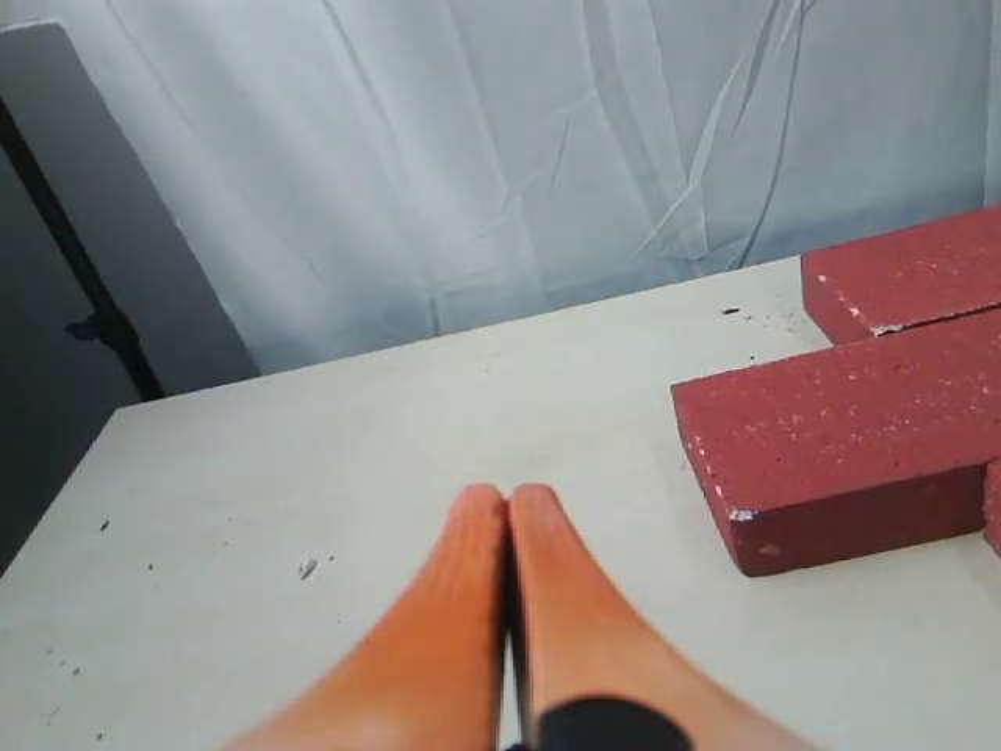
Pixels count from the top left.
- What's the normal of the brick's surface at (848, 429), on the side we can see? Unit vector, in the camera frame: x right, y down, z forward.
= x=-0.24, y=-0.80, z=-0.55
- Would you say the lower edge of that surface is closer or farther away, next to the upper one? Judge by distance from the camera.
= closer
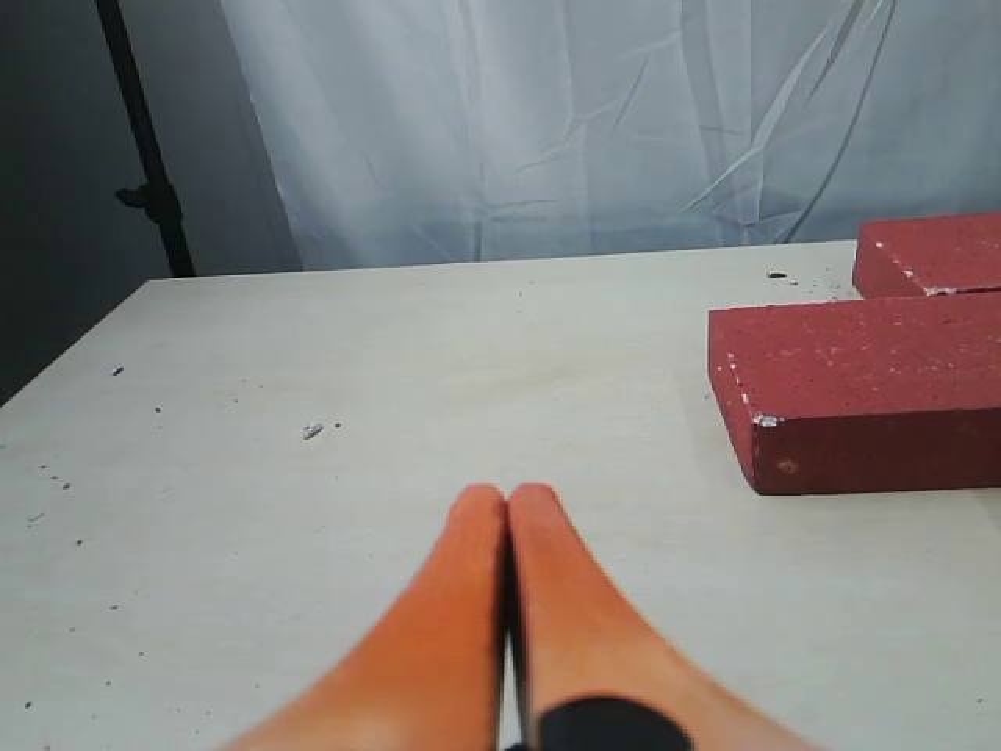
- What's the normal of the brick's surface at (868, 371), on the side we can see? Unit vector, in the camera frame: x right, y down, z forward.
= x=-0.10, y=-0.84, z=-0.53
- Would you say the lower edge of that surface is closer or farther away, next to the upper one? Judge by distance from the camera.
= closer
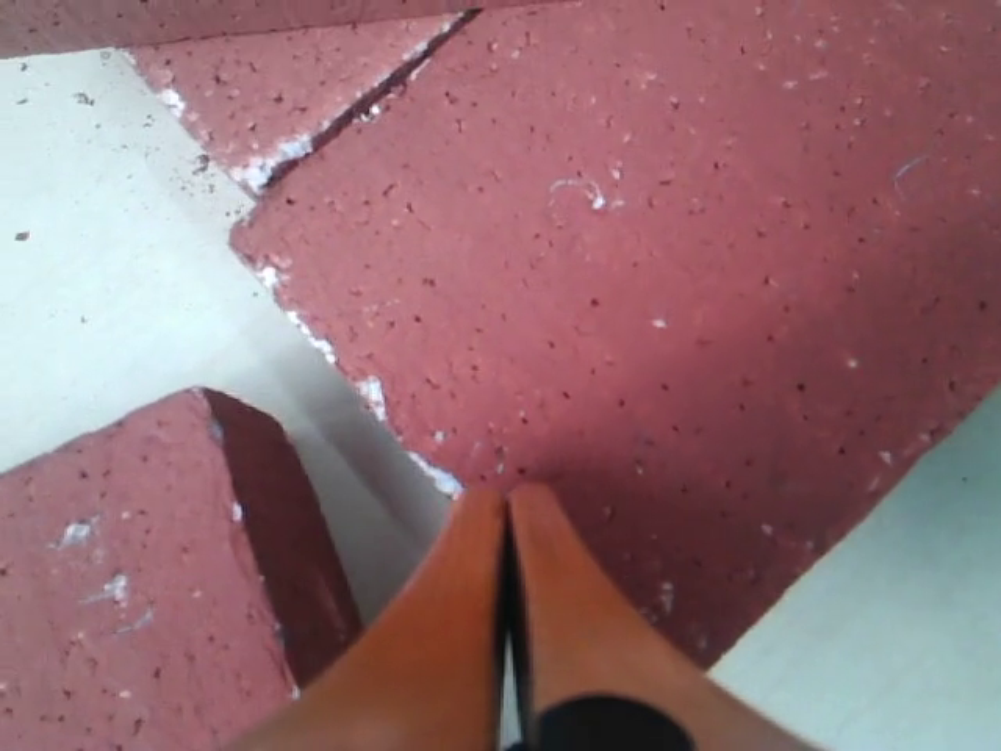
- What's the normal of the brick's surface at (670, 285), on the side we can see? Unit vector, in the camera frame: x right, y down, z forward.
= x=-0.11, y=-0.22, z=-0.97
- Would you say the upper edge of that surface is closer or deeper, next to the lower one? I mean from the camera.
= deeper
